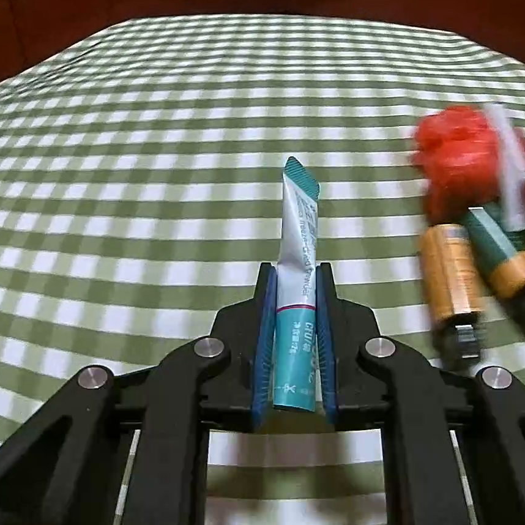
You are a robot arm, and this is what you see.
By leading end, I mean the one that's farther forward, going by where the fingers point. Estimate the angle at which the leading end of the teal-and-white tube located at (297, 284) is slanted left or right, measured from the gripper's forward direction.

2 degrees right

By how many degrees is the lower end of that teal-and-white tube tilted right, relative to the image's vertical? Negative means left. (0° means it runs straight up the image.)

-2

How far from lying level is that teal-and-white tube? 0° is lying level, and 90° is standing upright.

3 degrees

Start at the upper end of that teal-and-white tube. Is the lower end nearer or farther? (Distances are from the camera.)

nearer

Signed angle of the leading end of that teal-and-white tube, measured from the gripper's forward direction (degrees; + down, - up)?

-32

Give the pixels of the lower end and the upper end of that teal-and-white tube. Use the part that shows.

(293, 410) and (301, 157)

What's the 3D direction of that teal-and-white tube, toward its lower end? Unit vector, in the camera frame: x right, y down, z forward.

(-0.08, 0.86, -0.50)

